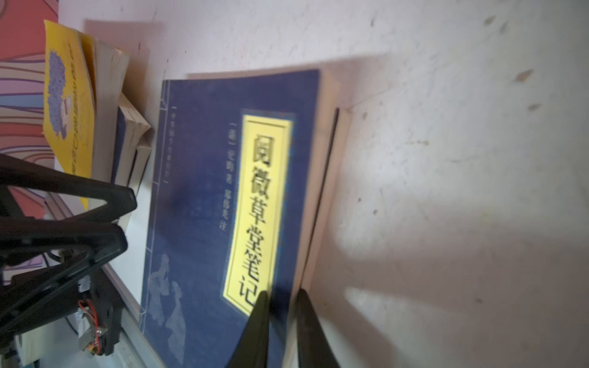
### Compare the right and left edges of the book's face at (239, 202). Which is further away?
Left

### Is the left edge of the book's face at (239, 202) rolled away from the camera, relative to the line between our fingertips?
Yes

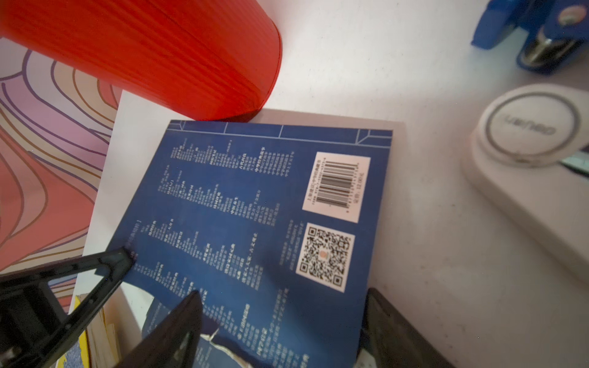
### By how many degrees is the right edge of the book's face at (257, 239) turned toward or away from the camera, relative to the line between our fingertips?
Toward by 25°

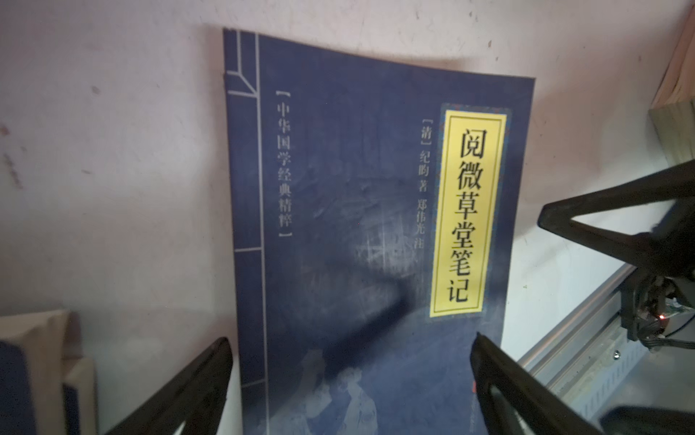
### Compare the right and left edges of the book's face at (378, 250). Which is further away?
Right

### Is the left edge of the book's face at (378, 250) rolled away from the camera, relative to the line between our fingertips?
No

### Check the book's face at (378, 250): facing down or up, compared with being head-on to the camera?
Down

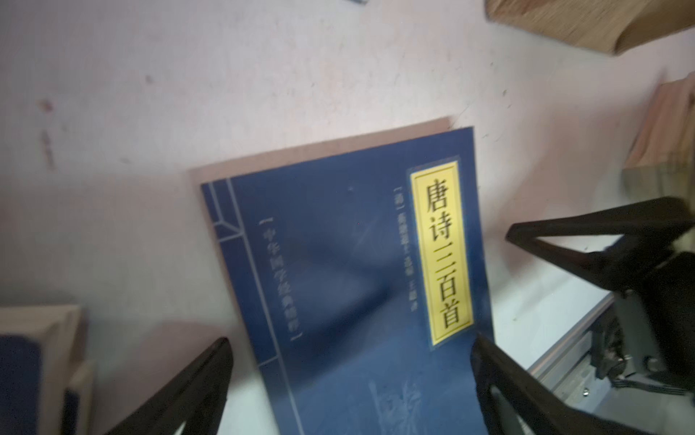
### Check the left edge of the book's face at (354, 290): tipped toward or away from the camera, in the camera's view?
Toward

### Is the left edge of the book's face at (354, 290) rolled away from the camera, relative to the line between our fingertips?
No

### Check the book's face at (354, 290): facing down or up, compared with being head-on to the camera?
Down

